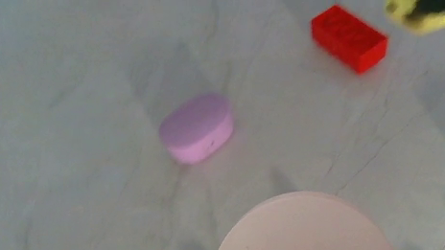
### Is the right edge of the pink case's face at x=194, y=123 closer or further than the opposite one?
closer

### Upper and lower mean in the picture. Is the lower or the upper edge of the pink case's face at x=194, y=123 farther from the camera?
the upper edge

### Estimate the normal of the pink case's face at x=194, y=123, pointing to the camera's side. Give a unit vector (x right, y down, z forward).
(-0.21, -0.64, -0.74)

